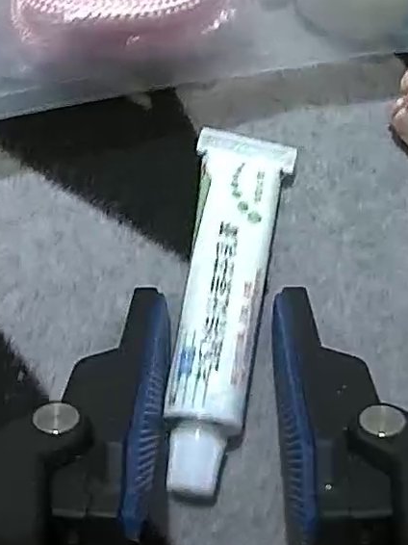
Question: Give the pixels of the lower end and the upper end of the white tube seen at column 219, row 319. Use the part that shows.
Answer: column 191, row 501 and column 246, row 135

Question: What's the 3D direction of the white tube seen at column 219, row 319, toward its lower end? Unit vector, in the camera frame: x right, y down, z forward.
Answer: (-0.15, 0.91, -0.38)

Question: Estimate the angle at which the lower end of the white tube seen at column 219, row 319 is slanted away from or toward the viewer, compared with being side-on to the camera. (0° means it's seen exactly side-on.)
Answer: 20° toward the viewer

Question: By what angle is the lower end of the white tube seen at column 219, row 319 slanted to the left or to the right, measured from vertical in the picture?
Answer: 9° to the left

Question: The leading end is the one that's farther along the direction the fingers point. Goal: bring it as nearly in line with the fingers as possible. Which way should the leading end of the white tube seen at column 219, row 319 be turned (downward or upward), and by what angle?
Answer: turn it 41° downward

